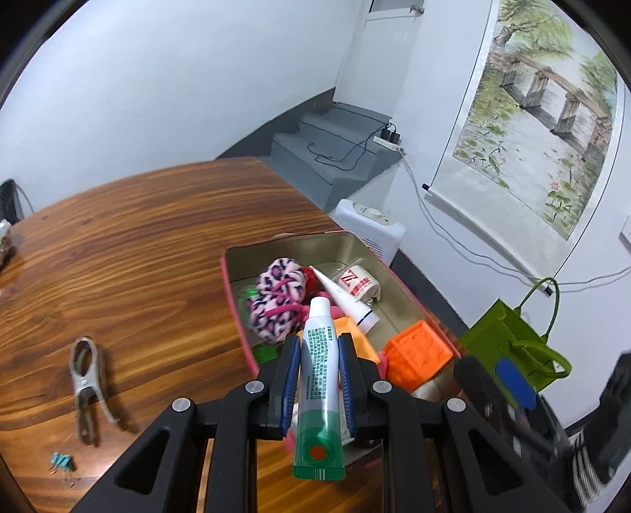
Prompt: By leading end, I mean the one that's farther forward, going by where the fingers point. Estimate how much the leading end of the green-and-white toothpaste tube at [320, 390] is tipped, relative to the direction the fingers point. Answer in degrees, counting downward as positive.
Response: -24

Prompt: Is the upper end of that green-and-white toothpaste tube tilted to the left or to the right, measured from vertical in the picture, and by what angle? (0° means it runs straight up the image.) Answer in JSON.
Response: {"direction": "right", "degrees": 1}

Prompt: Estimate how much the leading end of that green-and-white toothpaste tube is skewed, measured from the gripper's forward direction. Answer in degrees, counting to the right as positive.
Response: 2

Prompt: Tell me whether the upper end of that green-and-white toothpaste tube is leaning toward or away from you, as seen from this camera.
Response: away

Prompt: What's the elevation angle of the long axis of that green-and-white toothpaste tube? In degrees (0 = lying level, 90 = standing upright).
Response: 4 degrees

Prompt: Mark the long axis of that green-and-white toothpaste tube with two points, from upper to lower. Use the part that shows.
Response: [321, 296] and [318, 481]

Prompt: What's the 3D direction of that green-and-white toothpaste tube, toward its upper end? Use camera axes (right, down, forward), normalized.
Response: [0.03, -0.57, 0.82]

